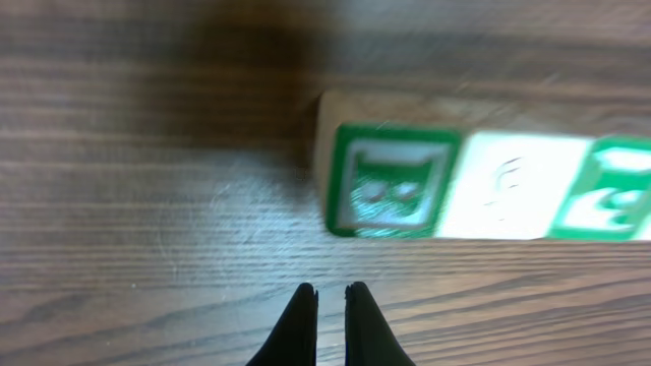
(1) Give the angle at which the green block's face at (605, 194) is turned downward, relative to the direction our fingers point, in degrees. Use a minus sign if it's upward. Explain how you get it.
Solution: Normal (right, down, forward): [0.10, 0.46, -0.88]
Fingers: [0.01, -0.44, 0.90]
Result: 1
